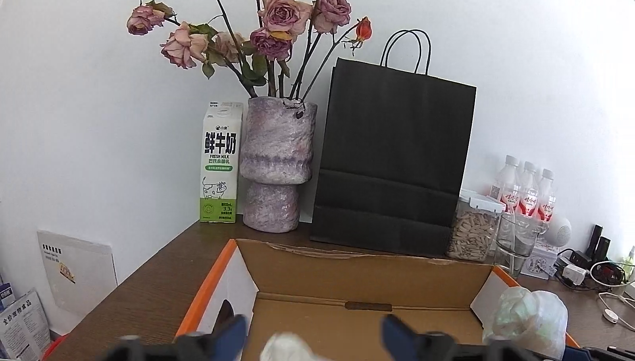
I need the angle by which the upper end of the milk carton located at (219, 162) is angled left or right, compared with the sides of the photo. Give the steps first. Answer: Ends: upper (223, 101); lower (218, 222)
Result: 2° right.
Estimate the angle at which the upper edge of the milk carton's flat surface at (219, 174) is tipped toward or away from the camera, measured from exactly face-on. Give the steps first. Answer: Normal (right, down, forward): [0.19, 0.17, -0.97]
Result: 9° toward.
